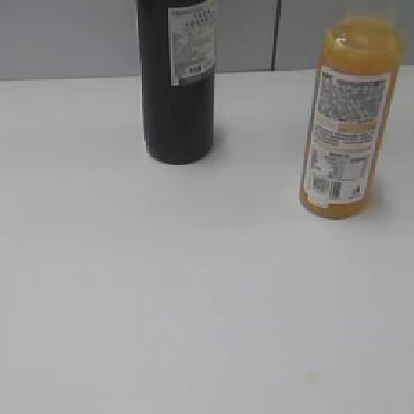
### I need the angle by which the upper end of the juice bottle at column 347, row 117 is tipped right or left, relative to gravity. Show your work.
Ends: upper column 368, row 8; lower column 329, row 216
Axis, lower to upper (right, down, forward): x=0.01, y=-0.79, z=-0.61
Up: x=0.03, y=-0.78, z=-0.62
Result: 1° left.

